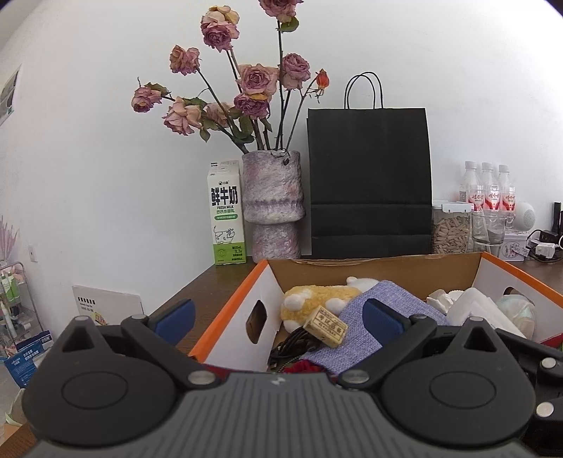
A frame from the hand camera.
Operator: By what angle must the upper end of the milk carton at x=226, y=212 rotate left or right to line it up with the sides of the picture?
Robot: Turn it 5° right
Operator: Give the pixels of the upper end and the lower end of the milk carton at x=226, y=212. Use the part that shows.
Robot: x=222, y=161 and x=231, y=263
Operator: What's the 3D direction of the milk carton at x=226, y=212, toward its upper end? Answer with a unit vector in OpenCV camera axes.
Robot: (-0.06, -0.99, -0.14)
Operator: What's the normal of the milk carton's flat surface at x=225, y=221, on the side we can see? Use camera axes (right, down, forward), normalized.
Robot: (0.08, 0.14, -0.99)
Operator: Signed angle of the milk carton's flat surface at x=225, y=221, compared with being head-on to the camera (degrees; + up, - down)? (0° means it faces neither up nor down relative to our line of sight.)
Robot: -7
